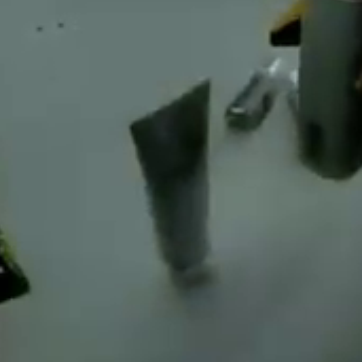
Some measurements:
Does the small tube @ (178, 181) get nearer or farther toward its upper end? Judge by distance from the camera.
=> nearer
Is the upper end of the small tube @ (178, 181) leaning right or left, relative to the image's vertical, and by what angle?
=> left by 3 deg
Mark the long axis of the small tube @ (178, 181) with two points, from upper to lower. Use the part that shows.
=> (174, 81) and (185, 280)
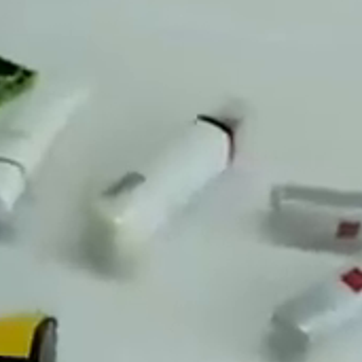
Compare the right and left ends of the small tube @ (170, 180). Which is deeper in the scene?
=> right
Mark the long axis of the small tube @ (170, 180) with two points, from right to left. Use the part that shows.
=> (248, 111) and (92, 248)
